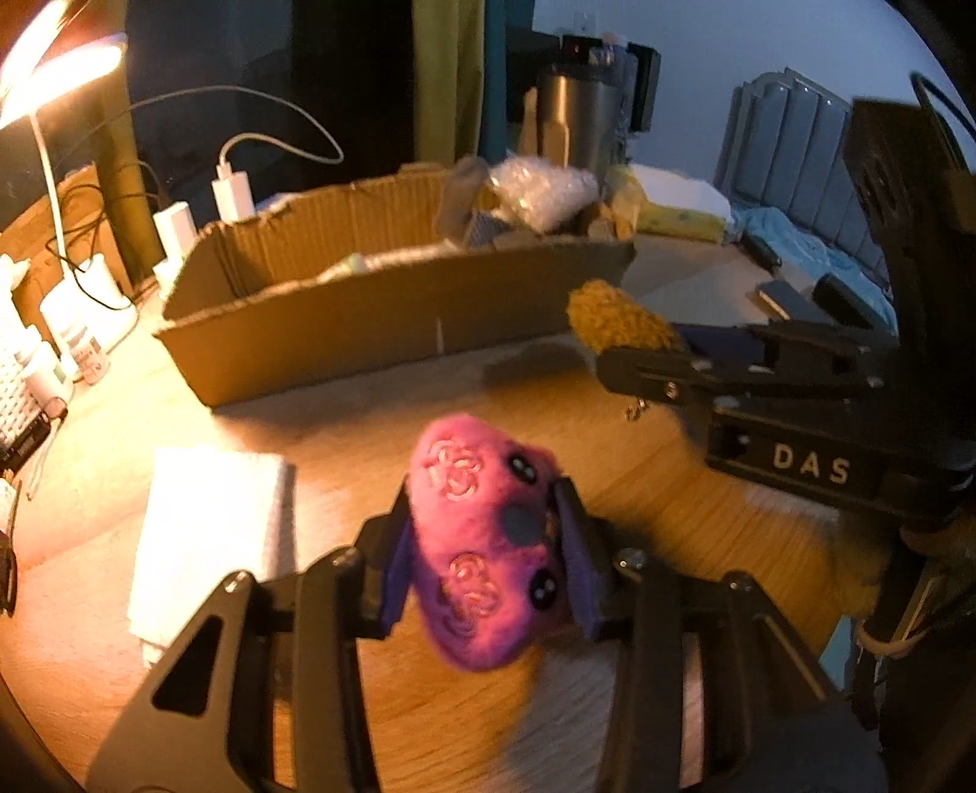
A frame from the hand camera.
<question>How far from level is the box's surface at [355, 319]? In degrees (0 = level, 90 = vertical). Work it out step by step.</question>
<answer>Normal (right, down, forward): x=0.31, y=0.82, z=-0.47
Up: x=0.04, y=-0.65, z=-0.76
Result: 80 degrees</answer>
